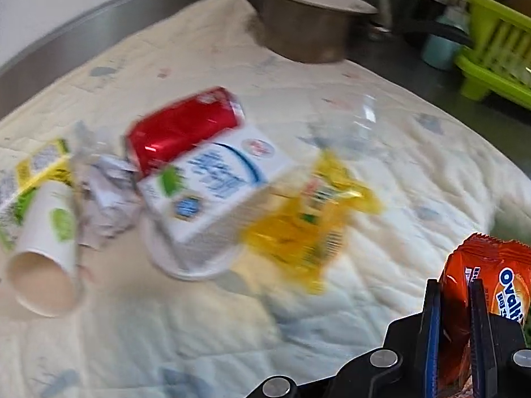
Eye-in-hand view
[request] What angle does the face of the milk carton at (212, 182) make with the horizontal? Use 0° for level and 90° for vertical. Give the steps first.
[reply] Normal (right, down, forward): x=-0.01, y=-0.64, z=-0.77
Up: x=-0.01, y=-0.68, z=-0.73
Result: 3 degrees
